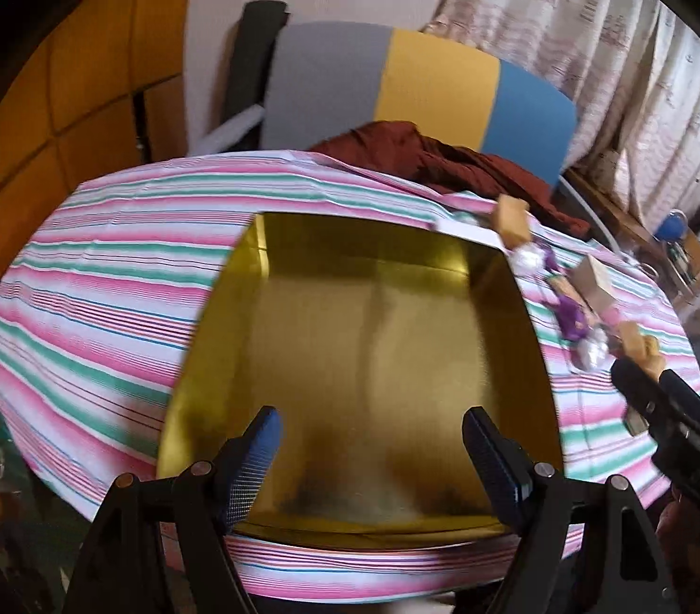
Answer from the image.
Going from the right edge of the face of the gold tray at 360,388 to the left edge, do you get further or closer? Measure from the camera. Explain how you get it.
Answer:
Normal (right, down, forward): [0.11, -0.61, -0.79]
Result: Closer
